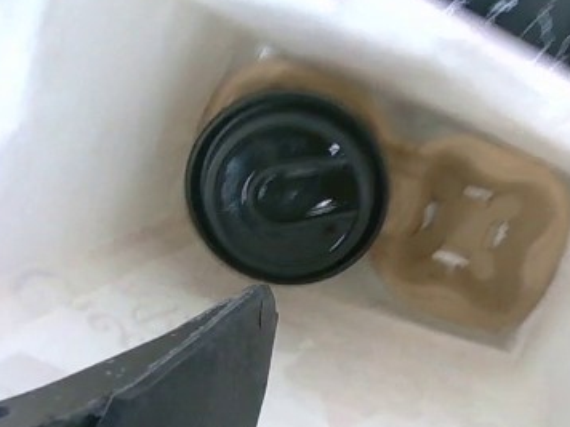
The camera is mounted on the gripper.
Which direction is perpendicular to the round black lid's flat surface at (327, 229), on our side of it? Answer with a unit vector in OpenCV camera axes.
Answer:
[-0.04, 0.23, -0.97]
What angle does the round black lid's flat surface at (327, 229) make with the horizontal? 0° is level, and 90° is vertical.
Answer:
12°
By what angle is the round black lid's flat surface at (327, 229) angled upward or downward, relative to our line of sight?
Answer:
down by 15°
